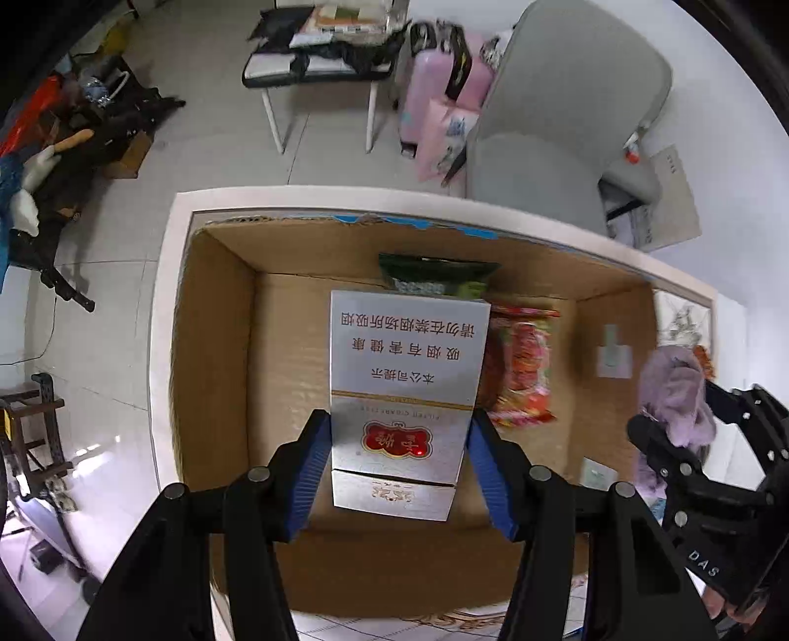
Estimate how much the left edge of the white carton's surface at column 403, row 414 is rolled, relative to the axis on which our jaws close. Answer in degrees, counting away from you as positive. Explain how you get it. Normal (right, down, forward): (-0.19, 0.21, -0.96)
Line between the fingertips: (1.00, 0.01, 0.01)
Result: 11
